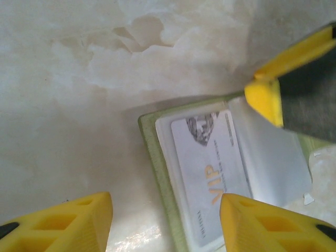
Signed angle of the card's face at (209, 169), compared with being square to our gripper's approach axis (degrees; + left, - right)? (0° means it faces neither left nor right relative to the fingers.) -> -29
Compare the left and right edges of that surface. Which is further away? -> right
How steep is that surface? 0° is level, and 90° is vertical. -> 4°
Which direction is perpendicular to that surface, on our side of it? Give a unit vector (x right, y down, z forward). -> [0.44, -0.10, -0.89]
